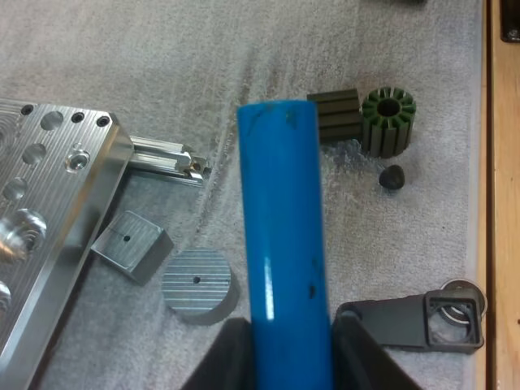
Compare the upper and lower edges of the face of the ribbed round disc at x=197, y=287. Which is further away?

The upper edge

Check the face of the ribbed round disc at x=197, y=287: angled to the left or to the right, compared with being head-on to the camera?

To the left

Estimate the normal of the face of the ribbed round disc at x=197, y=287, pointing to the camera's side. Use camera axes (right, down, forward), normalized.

[-0.15, -0.47, -0.87]

